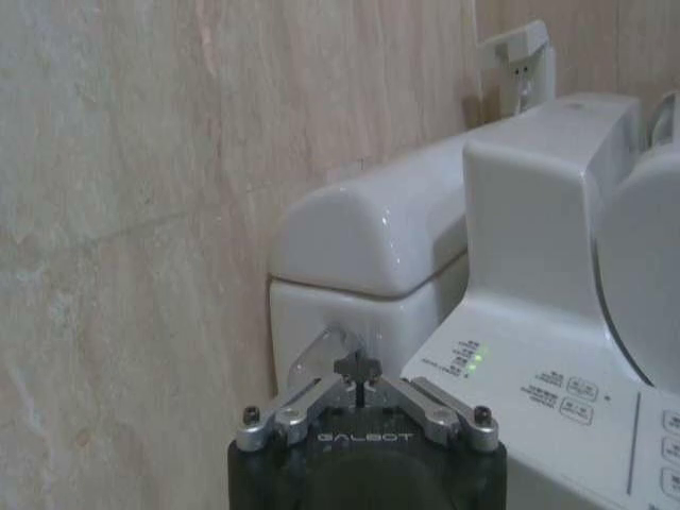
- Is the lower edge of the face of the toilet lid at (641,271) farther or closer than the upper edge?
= Farther
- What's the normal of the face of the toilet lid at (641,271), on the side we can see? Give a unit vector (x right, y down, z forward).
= [-0.66, 0.30, -0.68]
